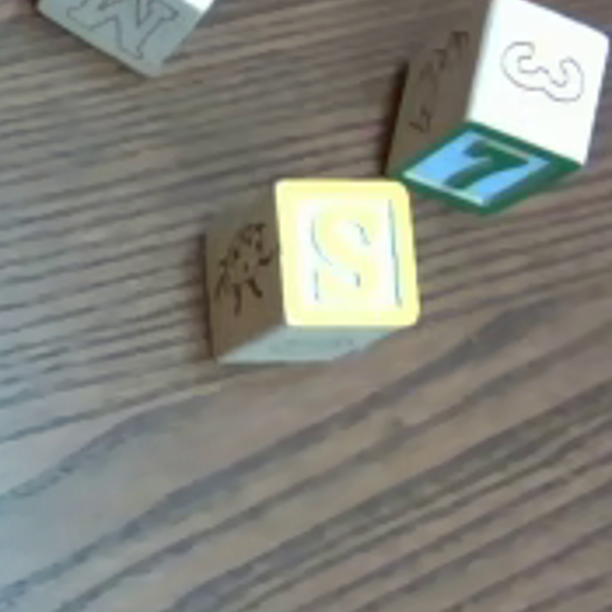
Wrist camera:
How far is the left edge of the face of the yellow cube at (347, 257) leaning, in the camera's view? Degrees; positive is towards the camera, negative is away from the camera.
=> 33
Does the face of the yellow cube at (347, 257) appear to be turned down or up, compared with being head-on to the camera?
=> Up.
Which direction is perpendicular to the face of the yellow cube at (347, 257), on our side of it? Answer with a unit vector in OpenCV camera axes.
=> [0.49, -0.25, -0.83]
